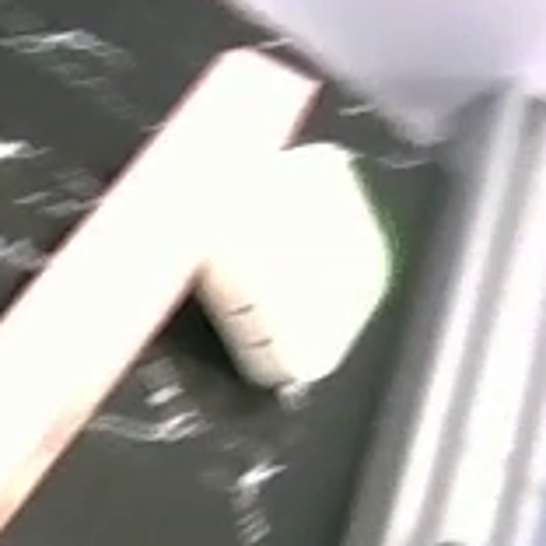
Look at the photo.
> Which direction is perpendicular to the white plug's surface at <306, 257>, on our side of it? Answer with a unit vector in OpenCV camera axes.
(0.76, -0.20, -0.62)
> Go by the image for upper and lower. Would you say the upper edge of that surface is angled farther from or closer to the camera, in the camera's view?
Farther
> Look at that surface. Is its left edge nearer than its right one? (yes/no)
Yes
